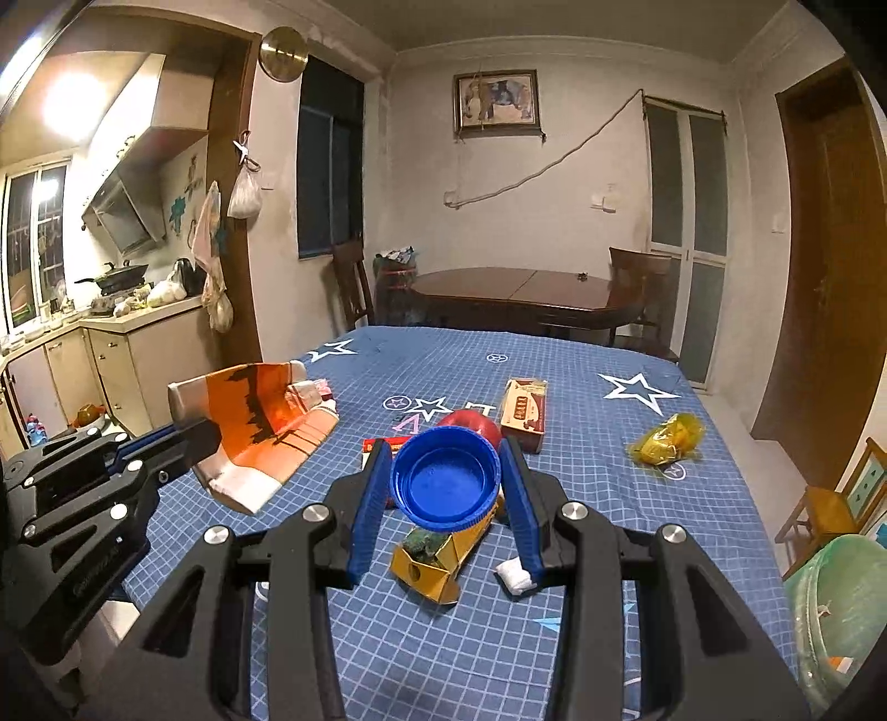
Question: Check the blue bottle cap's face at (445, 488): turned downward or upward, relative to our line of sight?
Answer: Upward

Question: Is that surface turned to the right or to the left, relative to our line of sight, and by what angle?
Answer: To the left by 6 degrees

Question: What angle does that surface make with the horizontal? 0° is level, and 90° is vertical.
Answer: 29 degrees

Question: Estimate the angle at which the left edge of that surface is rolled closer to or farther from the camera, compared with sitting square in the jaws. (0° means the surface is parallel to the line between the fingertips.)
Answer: Farther from the camera by 6 degrees

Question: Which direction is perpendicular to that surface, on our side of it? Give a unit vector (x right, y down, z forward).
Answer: x=-0.10, y=-0.64, z=-0.76

